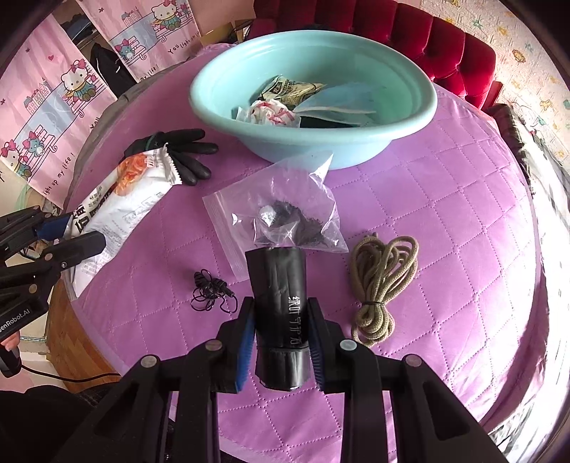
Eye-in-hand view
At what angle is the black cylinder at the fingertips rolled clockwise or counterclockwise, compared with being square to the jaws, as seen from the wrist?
Counterclockwise by 3°.
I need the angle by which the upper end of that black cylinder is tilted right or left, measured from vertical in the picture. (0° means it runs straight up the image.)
Left by 3°.
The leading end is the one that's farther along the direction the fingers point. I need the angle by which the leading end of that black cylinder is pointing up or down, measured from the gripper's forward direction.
Up by 70°.
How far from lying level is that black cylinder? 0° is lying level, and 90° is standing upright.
13°.
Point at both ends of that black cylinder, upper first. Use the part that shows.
(x=277, y=247) and (x=285, y=391)
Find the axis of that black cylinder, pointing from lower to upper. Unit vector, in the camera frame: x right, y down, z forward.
[-0.05, -0.99, 0.16]
